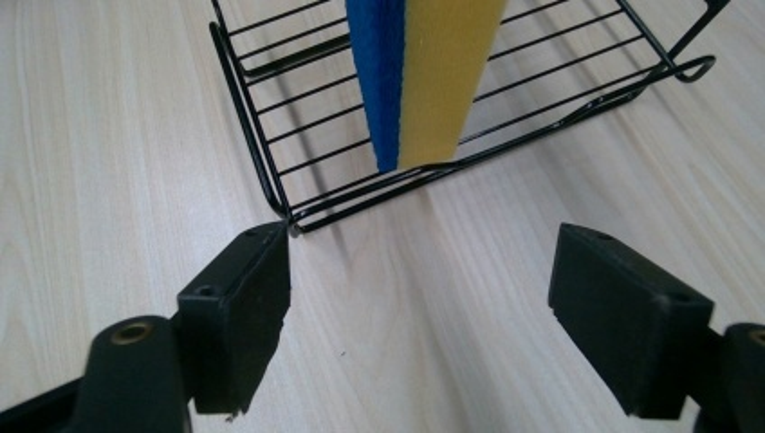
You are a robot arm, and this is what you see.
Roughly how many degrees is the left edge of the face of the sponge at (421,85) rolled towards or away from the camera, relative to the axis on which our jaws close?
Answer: 12 degrees towards
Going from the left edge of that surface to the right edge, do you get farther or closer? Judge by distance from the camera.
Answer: farther
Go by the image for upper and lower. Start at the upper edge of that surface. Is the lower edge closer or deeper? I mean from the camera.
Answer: deeper
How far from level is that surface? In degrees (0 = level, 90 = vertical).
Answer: 88 degrees
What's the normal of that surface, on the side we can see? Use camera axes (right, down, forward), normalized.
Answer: [0.21, 0.94, -0.28]
